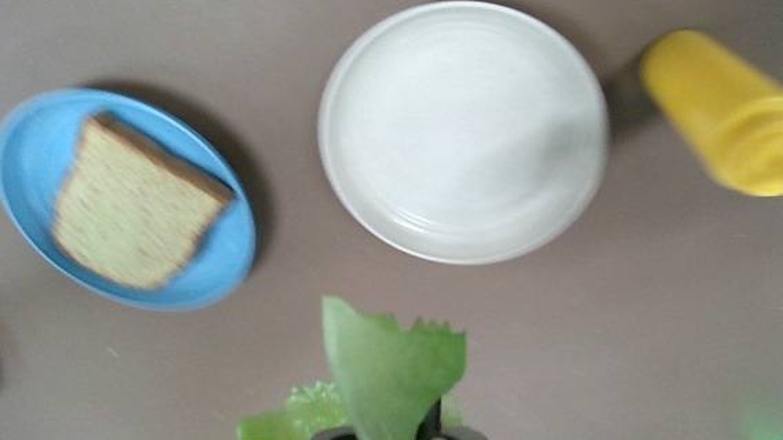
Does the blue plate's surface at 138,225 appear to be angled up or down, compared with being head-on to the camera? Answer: down
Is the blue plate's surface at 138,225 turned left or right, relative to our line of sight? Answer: left
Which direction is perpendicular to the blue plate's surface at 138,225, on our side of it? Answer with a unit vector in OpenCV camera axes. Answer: [-0.08, 0.59, -0.80]
